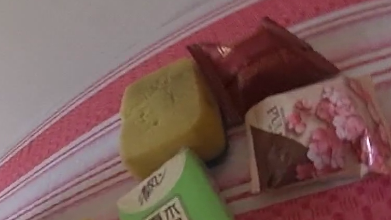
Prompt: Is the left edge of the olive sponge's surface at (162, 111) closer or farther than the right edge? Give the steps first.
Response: Normal (right, down, forward): (-0.51, -0.60, -0.61)
Result: farther

